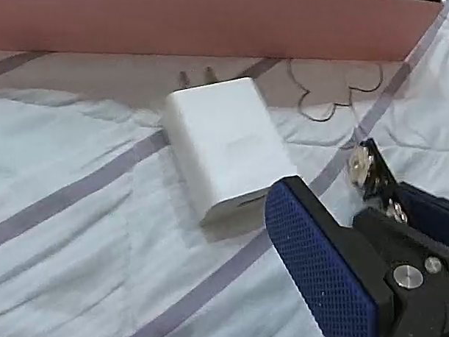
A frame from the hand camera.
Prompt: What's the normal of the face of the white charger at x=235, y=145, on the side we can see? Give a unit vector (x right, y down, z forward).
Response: (0.28, -0.44, -0.85)

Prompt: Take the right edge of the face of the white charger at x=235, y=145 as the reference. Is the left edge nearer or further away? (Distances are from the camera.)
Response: Nearer.

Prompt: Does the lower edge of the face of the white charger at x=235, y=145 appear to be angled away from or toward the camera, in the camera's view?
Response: Toward.

